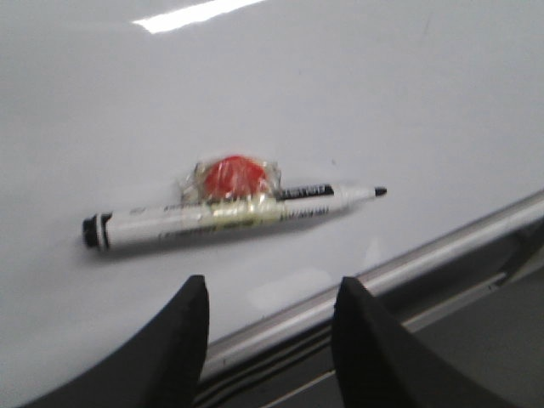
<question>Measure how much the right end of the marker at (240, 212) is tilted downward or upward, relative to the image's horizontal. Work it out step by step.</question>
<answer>Ends: right (386, 190); left (83, 236)
Result: up by 9°</answer>
